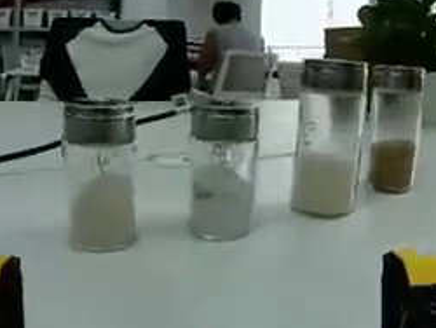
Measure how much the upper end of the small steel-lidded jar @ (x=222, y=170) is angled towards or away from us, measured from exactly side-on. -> 15 degrees towards
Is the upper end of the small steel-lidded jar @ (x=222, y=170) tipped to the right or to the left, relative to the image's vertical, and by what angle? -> 2 degrees right
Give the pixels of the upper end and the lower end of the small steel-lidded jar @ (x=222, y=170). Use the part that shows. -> (x=225, y=100) and (x=219, y=239)
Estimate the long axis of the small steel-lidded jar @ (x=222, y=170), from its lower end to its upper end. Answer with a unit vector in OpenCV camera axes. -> x=0.04, y=-0.97, z=-0.24
